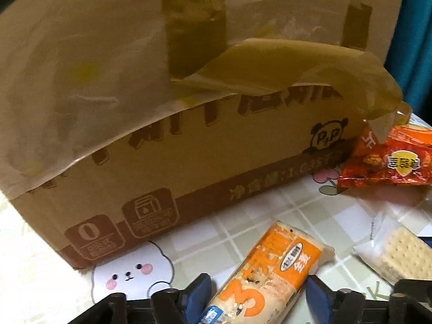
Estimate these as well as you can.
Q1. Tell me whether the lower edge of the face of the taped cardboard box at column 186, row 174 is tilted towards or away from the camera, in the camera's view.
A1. Away from the camera.

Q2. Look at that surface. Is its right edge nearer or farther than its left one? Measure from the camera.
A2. Farther.

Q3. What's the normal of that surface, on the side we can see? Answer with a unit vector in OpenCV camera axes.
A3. [0.40, 0.53, -0.74]

